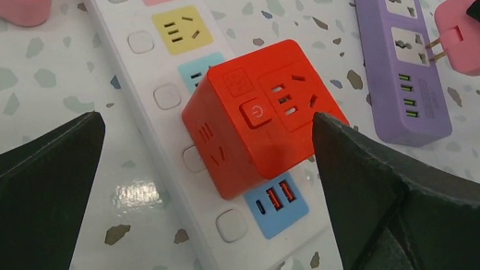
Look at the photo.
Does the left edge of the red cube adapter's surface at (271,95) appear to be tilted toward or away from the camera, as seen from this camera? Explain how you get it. Normal (right, down, forward): [0.33, -0.29, -0.90]
Result: toward the camera
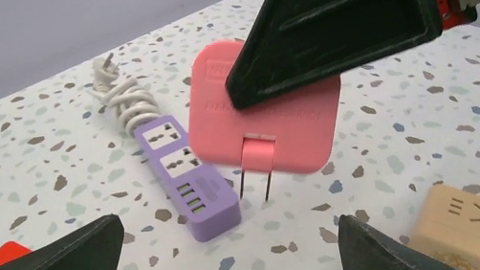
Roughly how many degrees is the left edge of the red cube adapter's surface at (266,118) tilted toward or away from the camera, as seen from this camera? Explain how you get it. Normal (right, down, forward): [-0.09, 0.18, -0.98]
Result: 1 degree away from the camera
